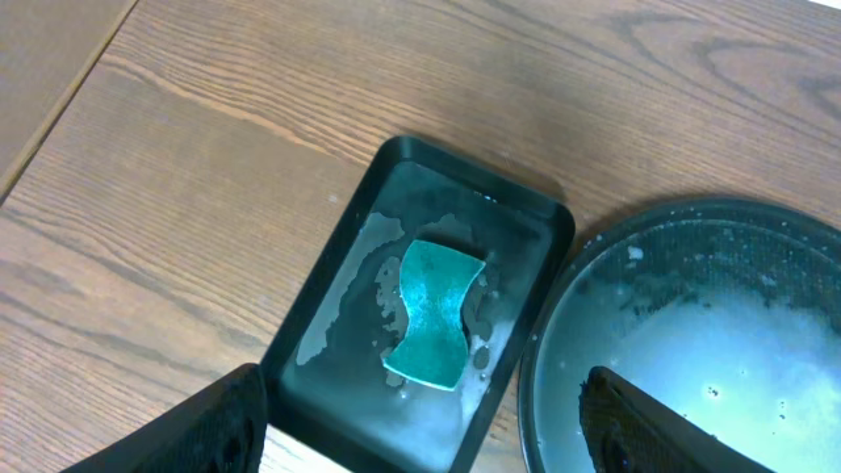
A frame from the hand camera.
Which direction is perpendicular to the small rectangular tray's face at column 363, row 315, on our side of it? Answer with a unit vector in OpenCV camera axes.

[-0.06, -0.23, -0.97]

